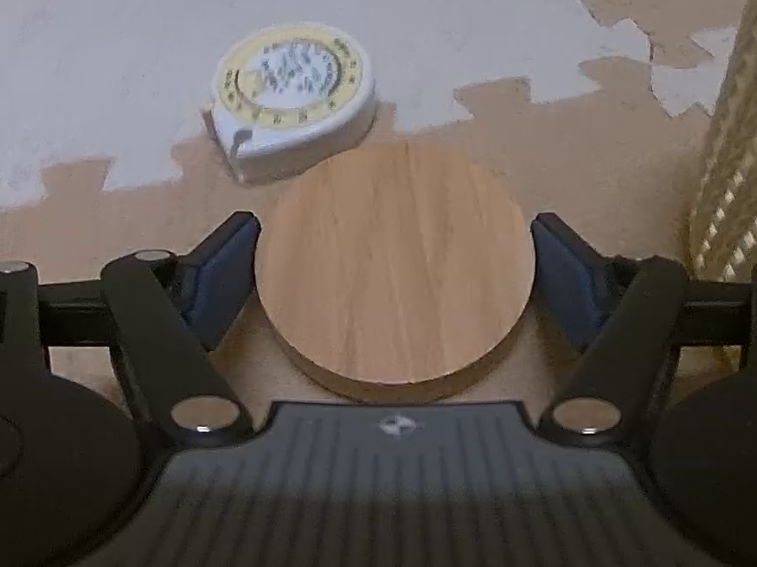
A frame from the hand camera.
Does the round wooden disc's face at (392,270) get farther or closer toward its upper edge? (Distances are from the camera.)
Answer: Farther
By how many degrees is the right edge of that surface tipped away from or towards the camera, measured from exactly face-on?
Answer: Towards by 4°
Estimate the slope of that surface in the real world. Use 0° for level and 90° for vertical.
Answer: 3°
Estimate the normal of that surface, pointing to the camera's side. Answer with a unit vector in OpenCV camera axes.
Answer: (-0.07, -0.44, -0.89)
